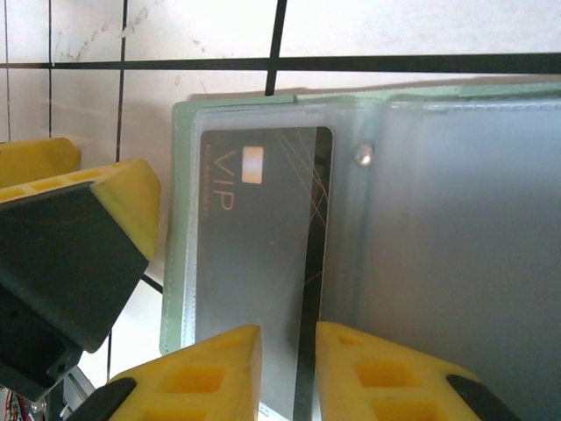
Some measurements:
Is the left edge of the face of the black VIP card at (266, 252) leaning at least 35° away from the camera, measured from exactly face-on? Yep.
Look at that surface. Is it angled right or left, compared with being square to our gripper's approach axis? Left.
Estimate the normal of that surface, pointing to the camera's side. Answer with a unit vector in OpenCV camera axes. (-0.65, 0.06, -0.76)
